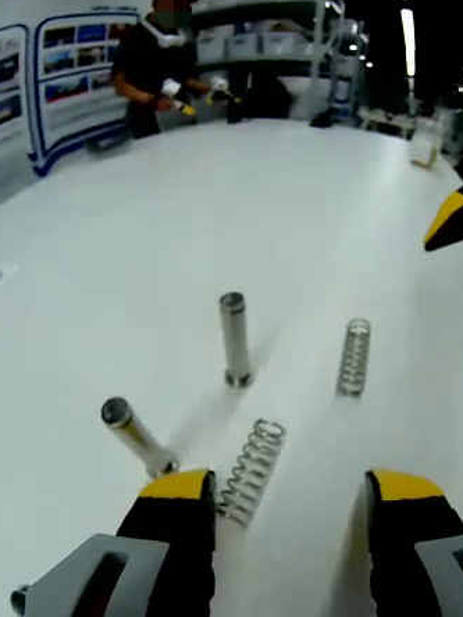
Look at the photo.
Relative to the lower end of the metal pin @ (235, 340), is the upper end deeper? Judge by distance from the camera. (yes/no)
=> No
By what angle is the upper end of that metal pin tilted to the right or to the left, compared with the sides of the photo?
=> Left by 5 degrees
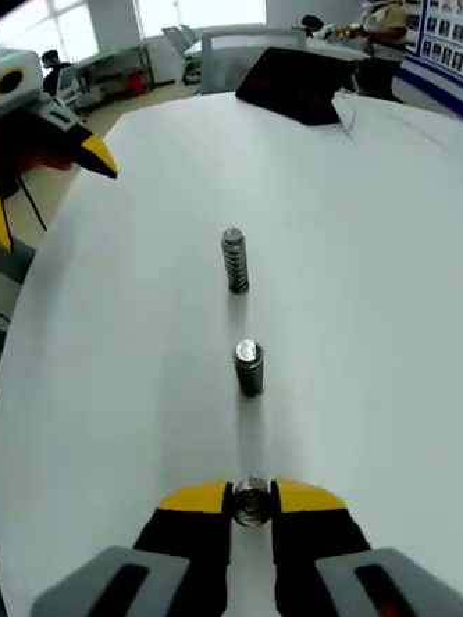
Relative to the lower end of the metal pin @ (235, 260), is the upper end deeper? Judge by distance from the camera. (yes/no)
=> No
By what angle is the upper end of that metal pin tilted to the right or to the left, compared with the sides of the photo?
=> Left by 8 degrees
